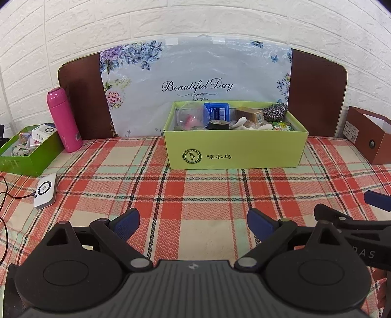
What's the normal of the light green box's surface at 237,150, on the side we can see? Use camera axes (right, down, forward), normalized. [-0.02, 0.62, -0.78]
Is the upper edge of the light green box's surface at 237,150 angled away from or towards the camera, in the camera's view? Towards.
